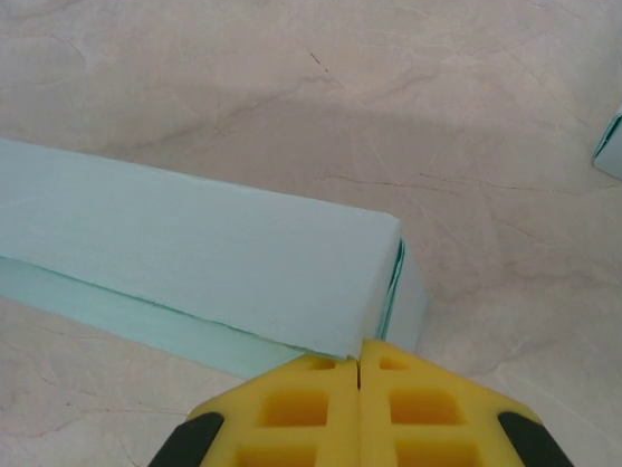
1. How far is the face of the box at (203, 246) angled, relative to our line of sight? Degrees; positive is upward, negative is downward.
36
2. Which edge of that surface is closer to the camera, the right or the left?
The right edge.
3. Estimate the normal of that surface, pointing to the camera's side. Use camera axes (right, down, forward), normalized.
(-0.21, -0.56, -0.80)
